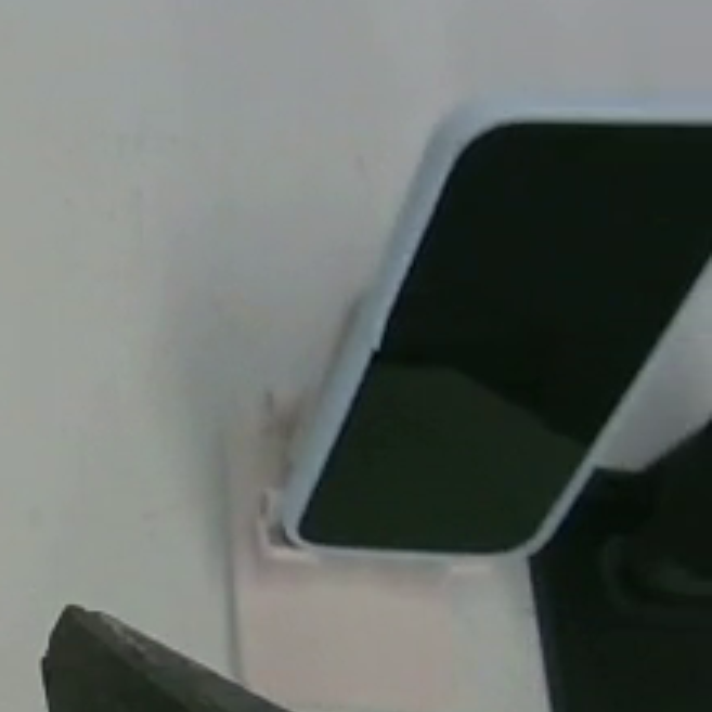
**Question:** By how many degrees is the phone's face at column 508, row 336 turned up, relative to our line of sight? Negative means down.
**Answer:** -41

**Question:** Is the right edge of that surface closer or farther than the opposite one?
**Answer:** farther

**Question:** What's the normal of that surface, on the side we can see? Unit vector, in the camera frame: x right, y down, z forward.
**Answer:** [0.24, 0.64, -0.73]

